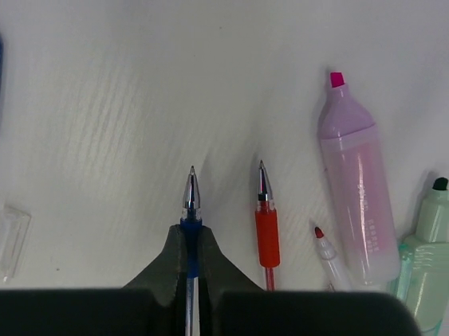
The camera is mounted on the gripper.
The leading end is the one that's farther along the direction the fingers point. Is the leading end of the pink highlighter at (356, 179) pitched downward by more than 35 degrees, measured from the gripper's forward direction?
No.
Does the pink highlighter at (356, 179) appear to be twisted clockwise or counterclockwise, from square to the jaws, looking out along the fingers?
CCW.
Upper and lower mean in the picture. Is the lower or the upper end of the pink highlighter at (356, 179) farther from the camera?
Lower.
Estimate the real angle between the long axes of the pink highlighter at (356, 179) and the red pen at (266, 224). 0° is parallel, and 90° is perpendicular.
11 degrees.
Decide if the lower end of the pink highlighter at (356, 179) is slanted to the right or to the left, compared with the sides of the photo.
Right.
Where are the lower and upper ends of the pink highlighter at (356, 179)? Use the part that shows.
(378, 290) and (334, 71)
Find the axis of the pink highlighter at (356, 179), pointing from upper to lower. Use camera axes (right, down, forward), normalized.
x=0.30, y=0.93, z=0.20
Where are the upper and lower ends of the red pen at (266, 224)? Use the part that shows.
(261, 160) and (271, 290)
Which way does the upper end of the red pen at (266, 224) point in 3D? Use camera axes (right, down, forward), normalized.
x=-0.11, y=-0.98, z=-0.18
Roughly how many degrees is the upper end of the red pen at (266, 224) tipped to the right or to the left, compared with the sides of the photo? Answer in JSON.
{"direction": "left", "degrees": 4}
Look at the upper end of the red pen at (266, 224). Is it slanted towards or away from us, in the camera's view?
Towards.
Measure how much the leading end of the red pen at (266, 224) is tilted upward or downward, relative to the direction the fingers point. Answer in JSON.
{"direction": "up", "degrees": 55}
